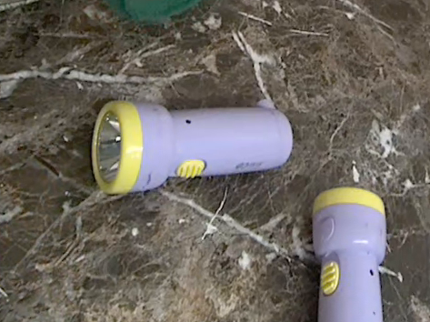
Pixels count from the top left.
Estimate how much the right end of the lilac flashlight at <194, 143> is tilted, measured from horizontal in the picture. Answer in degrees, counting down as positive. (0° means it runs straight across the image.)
-6
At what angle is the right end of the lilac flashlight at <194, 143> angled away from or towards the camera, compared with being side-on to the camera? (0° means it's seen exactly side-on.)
34° away
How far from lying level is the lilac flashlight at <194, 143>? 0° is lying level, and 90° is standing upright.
5°
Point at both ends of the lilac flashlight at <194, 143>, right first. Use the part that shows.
<292, 133> and <92, 152>
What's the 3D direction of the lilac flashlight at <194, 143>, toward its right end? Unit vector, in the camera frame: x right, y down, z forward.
(0.82, -0.07, 0.57)
